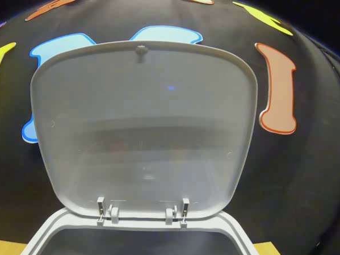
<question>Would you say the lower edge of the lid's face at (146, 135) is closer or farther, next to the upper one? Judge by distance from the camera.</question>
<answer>farther</answer>
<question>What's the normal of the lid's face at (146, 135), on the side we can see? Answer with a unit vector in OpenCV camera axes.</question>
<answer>(0.06, 0.16, -0.99)</answer>
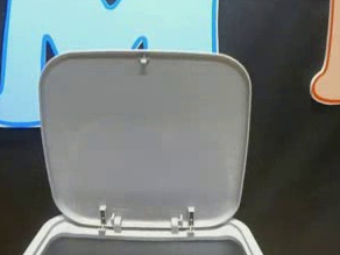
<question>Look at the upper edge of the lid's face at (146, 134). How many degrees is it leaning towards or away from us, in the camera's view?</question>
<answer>20 deg towards</answer>
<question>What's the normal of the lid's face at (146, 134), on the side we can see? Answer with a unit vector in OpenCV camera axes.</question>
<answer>(-0.04, 0.33, -0.94)</answer>
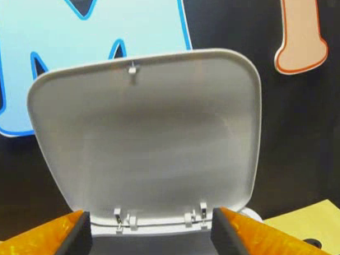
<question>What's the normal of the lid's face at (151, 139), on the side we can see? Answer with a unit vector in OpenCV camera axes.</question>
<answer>(0.06, 0.46, -0.89)</answer>
